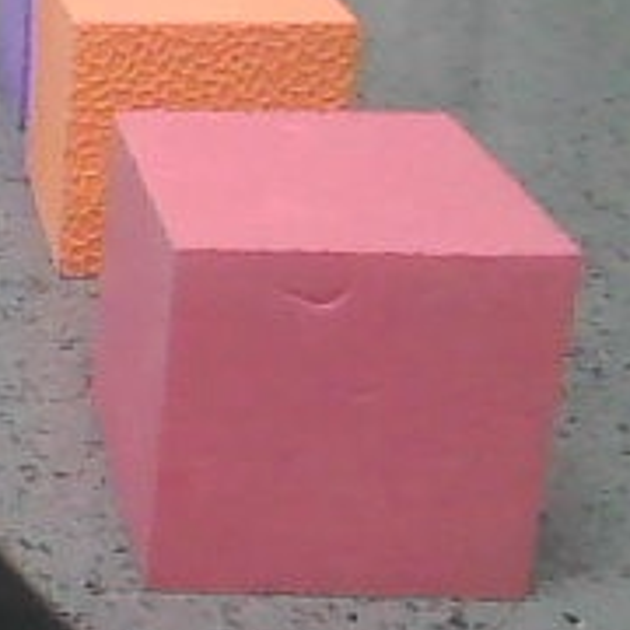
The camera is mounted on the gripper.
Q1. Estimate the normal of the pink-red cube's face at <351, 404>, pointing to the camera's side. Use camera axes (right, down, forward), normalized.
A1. x=0.20, y=0.45, z=-0.87

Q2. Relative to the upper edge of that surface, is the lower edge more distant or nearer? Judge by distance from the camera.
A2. more distant

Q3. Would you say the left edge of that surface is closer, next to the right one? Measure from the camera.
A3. yes

